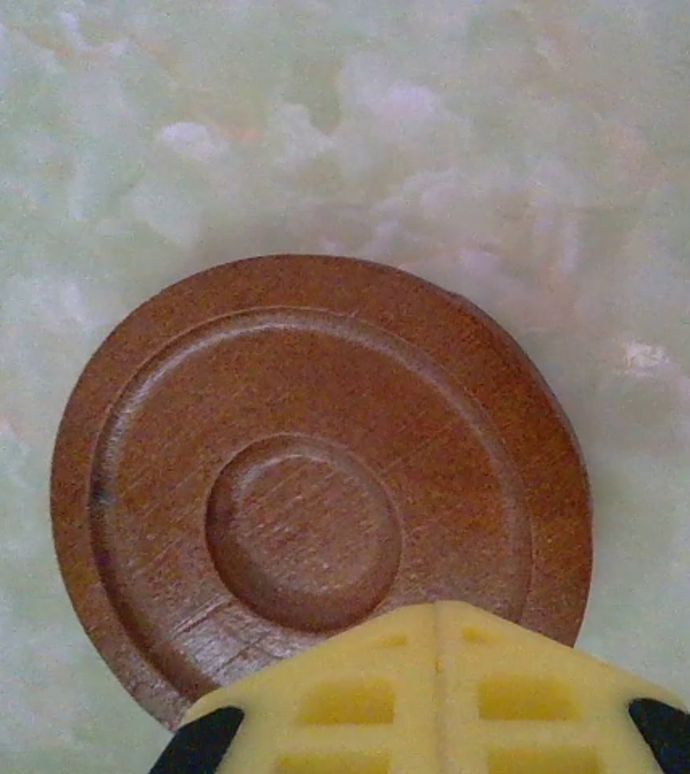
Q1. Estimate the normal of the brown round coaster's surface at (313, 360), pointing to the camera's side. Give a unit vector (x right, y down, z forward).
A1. x=-0.29, y=0.18, z=-0.94

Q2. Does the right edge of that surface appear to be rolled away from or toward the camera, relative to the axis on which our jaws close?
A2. Toward.

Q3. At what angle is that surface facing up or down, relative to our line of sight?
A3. 9° down.

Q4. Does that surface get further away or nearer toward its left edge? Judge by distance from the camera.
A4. Further away.

